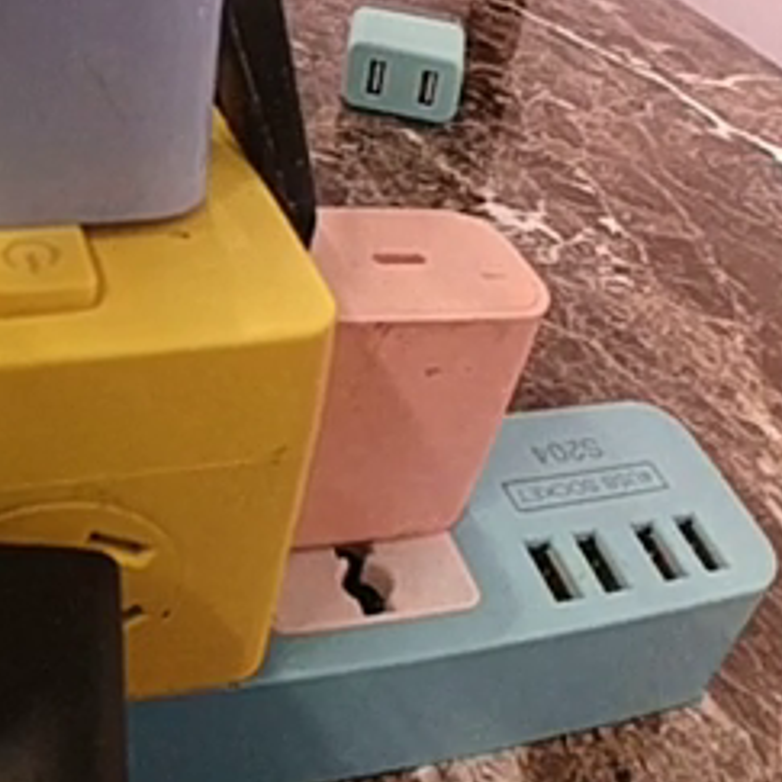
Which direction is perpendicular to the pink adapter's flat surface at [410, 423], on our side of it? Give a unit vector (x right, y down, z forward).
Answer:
[0.36, 0.61, -0.70]
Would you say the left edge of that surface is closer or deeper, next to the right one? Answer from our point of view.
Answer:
Closer
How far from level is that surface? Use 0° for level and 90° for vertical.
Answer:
89°
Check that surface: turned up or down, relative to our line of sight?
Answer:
Down
